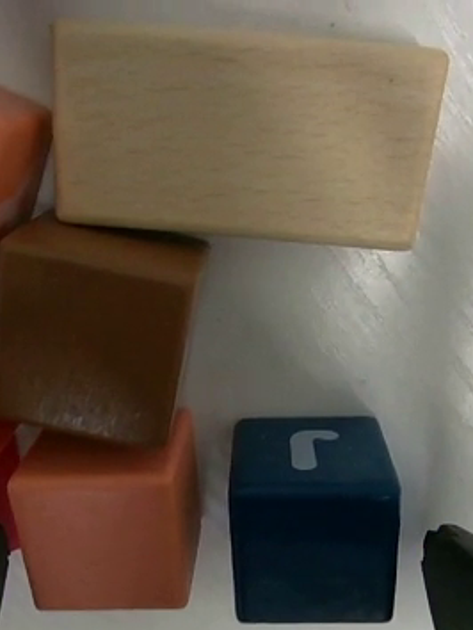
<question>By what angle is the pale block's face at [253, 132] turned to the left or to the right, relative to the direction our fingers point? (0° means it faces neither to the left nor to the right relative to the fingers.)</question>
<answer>Left by 4°</answer>
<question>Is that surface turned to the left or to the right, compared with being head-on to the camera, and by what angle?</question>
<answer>Left by 1°</answer>
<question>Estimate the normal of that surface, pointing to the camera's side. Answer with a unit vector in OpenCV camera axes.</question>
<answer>[-0.04, 0.26, -0.96]</answer>
